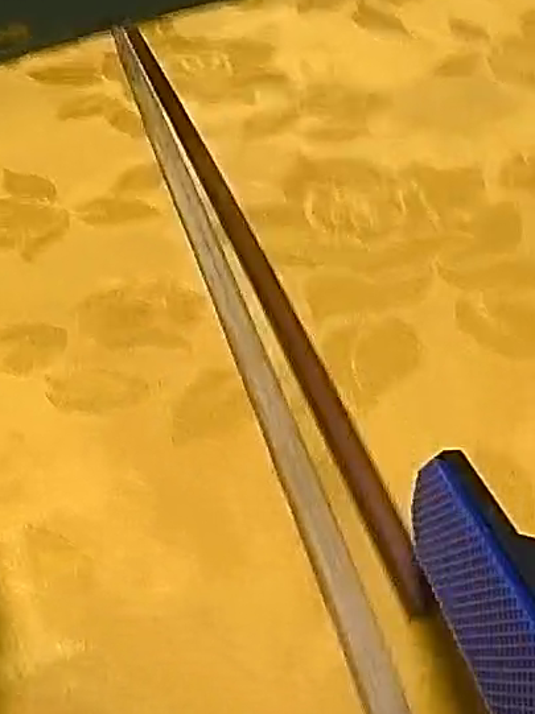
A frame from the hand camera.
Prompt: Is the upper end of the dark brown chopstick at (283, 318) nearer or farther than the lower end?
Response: farther

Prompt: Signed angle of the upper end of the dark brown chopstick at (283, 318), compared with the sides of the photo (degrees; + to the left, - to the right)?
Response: 27

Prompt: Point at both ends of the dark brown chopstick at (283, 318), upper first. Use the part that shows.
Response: (129, 27) and (427, 613)

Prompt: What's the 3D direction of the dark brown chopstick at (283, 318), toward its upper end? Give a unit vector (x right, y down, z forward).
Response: x=-0.33, y=-0.70, z=0.63

